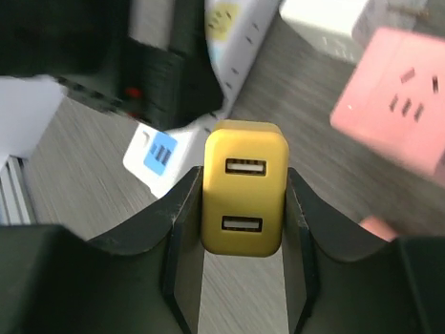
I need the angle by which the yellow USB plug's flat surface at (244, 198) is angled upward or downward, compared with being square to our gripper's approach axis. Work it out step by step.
Normal (right, down, forward): (-0.07, 0.22, -0.97)
Fingers: (0.05, -0.82, 0.56)
Result: upward by 43 degrees
